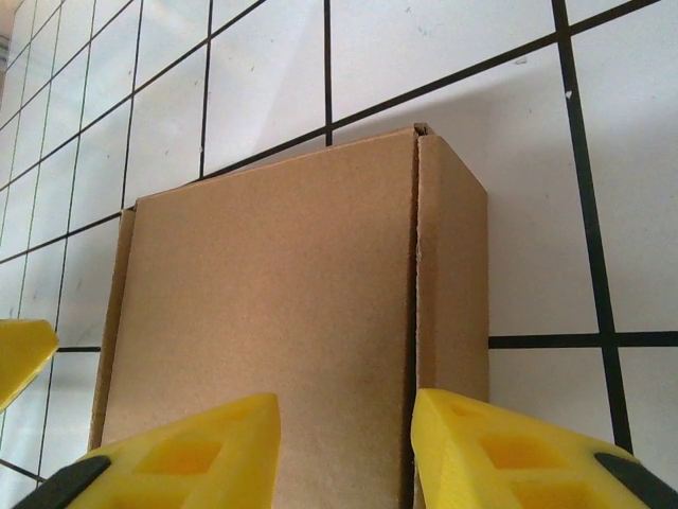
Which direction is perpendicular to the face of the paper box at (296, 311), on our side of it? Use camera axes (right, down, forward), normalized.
x=-0.56, y=-0.17, z=-0.81
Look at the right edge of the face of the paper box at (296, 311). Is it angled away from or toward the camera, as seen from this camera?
toward the camera
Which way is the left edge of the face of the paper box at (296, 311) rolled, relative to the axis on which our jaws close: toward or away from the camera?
away from the camera
